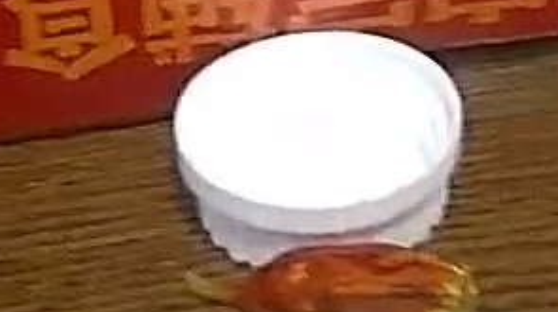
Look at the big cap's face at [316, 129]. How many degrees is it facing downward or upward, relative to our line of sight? Up by 48 deg.
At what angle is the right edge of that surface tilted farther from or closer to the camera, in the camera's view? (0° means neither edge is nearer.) 0 deg.
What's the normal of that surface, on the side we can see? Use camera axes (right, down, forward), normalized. x=-0.02, y=-0.73, z=-0.68
